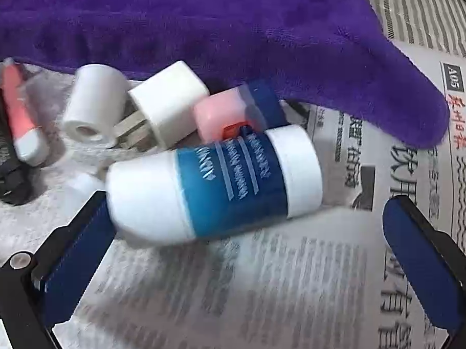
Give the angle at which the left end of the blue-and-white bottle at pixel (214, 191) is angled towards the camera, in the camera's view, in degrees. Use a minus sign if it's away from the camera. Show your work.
Ends: left (108, 212); right (319, 164)
Axis, right to left (right, down, forward): (-0.97, 0.23, -0.08)
Result: 1
